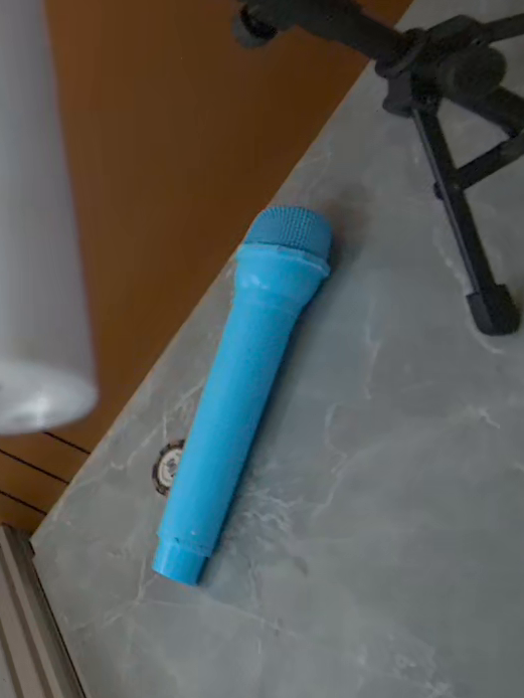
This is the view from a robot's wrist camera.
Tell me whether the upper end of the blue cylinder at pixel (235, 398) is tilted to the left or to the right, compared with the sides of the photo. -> right
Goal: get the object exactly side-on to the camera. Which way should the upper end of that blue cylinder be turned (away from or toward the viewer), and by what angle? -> turn it 6° toward the viewer
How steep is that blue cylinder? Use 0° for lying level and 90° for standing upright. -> 4°
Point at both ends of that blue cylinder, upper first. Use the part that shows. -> (302, 208) and (171, 579)
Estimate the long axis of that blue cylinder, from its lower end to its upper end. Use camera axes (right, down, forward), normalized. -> x=0.30, y=-0.94, z=0.16
